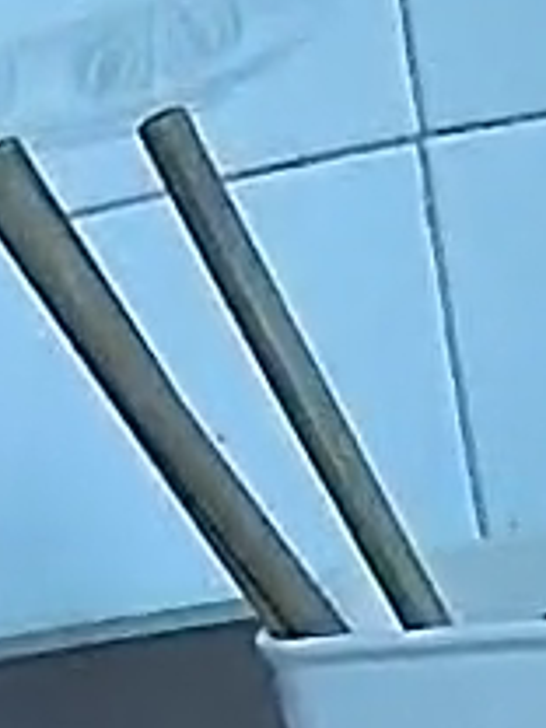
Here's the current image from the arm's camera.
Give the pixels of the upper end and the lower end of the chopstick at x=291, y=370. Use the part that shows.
x=155, y=112 and x=430, y=629
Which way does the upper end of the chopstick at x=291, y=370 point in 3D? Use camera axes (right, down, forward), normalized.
x=-0.47, y=-0.86, z=-0.18
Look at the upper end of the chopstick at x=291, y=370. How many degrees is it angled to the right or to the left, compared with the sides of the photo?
to the left by 28 degrees
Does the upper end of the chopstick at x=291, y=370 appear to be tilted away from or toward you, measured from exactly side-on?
toward me
